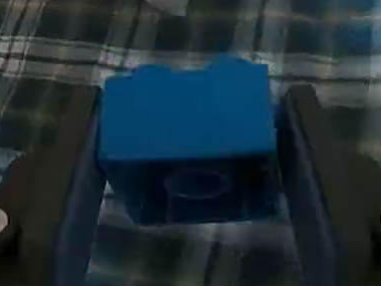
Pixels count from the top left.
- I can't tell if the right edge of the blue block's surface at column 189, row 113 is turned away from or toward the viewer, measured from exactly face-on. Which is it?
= Toward
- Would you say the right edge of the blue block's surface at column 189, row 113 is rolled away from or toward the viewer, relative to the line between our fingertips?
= Toward
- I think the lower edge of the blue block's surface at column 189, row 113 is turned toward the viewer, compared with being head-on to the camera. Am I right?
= Yep
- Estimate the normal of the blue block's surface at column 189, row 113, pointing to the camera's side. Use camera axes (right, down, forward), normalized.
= [-0.15, -0.36, -0.92]
